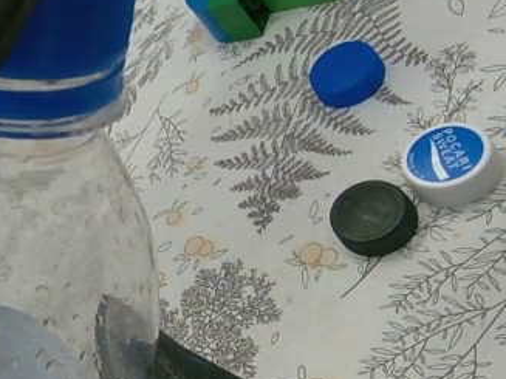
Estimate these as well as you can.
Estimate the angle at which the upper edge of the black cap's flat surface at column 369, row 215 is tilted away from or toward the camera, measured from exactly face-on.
Away from the camera by 26 degrees
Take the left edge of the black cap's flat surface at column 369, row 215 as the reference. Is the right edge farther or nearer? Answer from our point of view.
Nearer
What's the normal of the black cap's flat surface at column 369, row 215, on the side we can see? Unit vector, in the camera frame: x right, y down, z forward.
x=-0.42, y=-0.45, z=-0.79
